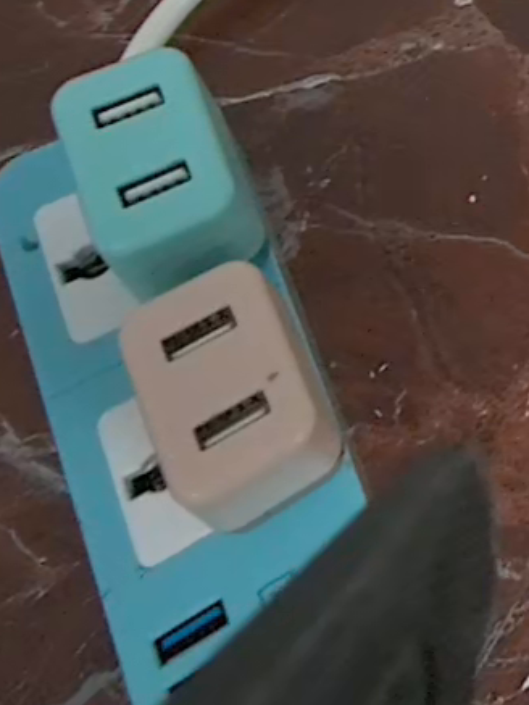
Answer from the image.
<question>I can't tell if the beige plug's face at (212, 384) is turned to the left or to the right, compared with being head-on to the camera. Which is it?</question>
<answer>left</answer>
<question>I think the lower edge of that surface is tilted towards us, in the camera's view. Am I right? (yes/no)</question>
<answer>yes</answer>
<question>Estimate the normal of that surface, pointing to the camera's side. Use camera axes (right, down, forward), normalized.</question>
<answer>[-0.20, -0.20, -0.96]</answer>
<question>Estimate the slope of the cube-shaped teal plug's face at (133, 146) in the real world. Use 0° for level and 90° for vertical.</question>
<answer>2°</answer>
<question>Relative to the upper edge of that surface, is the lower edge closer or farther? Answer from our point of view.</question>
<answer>closer</answer>
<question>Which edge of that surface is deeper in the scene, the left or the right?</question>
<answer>the left edge</answer>
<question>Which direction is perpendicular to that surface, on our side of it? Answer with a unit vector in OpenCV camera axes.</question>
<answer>[-0.20, -0.20, -0.96]</answer>
